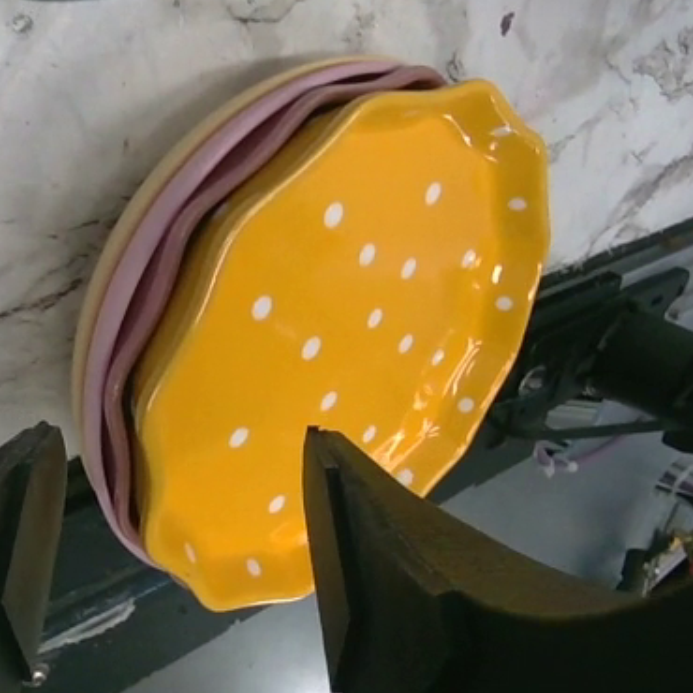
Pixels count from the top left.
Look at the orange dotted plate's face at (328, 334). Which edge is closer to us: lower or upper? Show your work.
Normal (right, down, forward): [0.74, 0.42, -0.53]
Result: The upper edge
